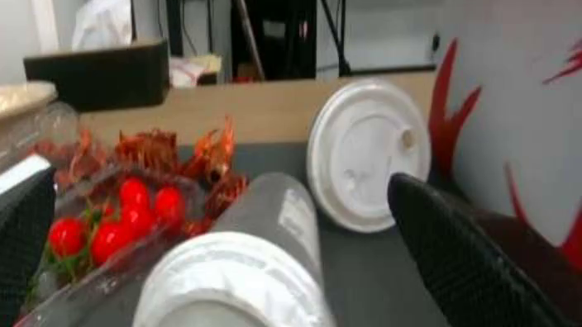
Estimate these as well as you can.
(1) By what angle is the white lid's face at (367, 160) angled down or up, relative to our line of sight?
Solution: down by 9°
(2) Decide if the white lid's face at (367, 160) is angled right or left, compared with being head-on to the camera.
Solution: right
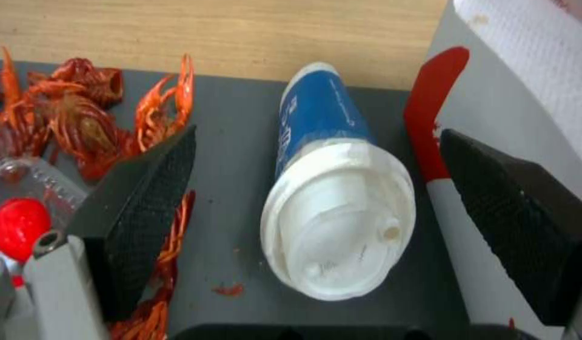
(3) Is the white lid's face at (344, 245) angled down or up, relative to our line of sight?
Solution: down
